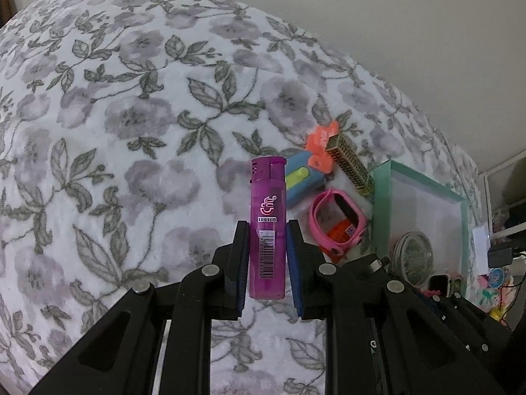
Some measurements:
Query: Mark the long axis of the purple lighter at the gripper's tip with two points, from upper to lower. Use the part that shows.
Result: <267, 156> and <266, 299>
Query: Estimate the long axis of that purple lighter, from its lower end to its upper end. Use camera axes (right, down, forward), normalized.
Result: x=0.01, y=-0.99, z=0.16
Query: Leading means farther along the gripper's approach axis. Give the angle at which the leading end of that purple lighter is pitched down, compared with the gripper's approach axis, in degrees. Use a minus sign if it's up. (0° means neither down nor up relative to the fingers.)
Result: -58
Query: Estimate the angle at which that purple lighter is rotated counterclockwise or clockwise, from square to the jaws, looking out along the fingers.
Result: 0°
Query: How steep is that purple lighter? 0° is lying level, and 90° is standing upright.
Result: 5°
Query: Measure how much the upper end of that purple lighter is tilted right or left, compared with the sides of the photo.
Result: 0°
